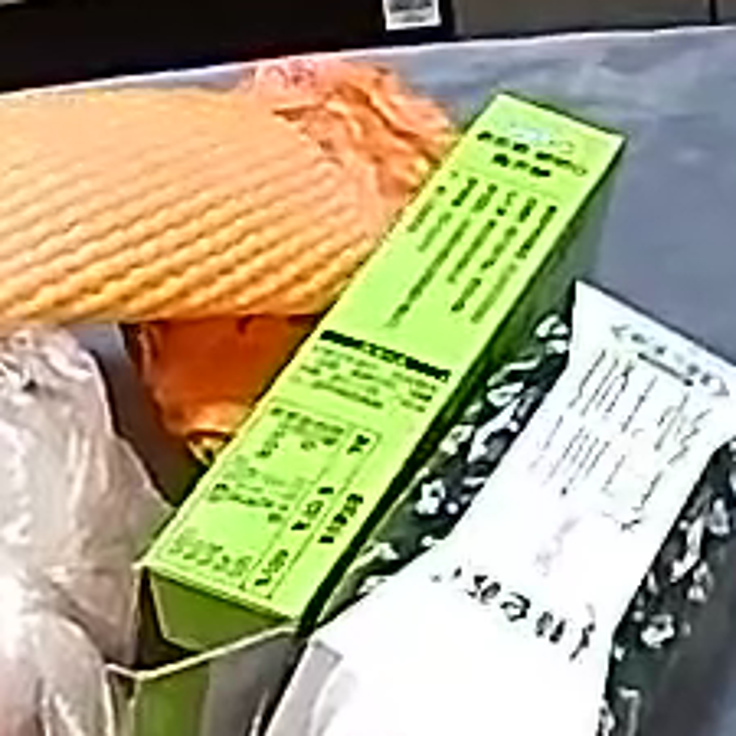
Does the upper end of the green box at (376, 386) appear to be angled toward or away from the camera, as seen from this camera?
away from the camera
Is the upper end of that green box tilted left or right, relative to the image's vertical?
right
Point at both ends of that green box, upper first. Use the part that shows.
(585, 111) and (170, 664)
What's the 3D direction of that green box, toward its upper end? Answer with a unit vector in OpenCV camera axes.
[0.45, -0.59, 0.67]
